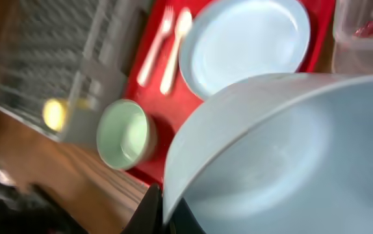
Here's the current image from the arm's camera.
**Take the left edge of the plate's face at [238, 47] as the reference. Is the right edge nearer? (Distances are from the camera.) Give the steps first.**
Normal (right, down, forward): [-0.46, -0.19, -0.87]
Result: Yes.

